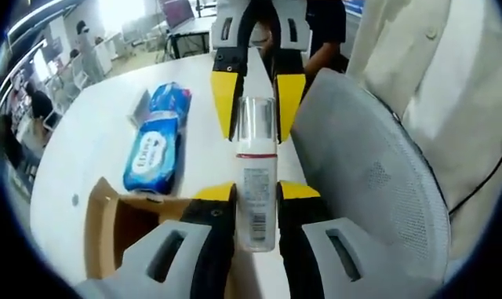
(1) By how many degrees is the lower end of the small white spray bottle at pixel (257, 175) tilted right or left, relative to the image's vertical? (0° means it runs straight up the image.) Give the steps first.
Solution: Ends: lower (256, 251); upper (258, 97)
Result: 1° left
